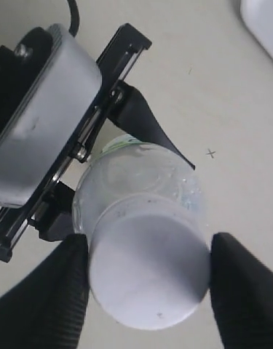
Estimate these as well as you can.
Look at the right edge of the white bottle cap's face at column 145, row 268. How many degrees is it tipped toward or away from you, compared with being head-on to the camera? 2 degrees away from me
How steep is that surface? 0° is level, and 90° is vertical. 6 degrees
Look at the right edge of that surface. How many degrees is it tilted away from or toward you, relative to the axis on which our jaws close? 1 degree away from me
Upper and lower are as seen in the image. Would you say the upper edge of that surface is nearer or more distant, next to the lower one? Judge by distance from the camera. nearer
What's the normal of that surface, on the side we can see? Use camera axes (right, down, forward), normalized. [0.01, 0.08, -1.00]
